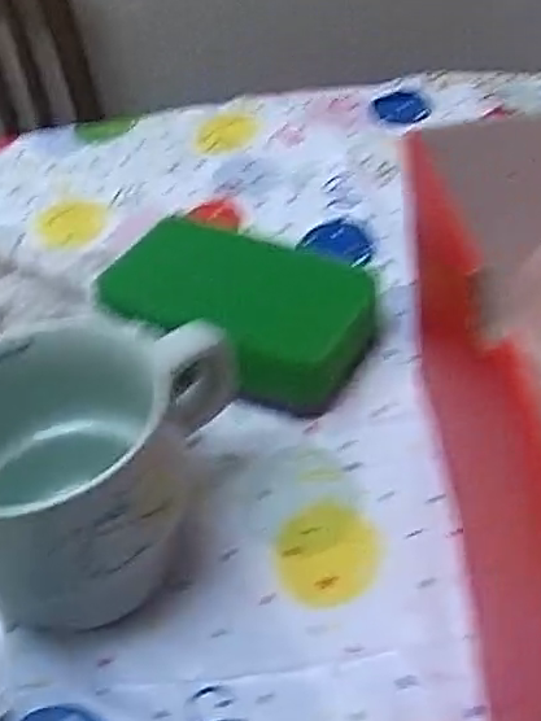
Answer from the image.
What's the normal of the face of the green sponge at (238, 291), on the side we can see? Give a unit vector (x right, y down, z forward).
x=-0.03, y=-0.75, z=-0.66
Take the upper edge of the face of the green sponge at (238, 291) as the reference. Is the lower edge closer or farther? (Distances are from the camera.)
Closer
